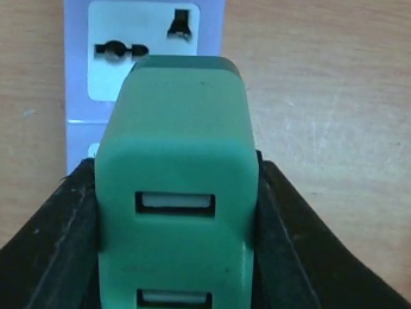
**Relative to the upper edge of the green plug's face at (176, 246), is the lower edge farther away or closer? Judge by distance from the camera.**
Farther away.

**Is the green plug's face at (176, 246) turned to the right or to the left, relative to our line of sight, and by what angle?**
Left by 4°.

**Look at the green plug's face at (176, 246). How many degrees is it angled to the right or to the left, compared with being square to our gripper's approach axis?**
Left by 3°.

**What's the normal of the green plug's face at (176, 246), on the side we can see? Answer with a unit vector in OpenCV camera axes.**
[0.00, 0.38, -0.93]

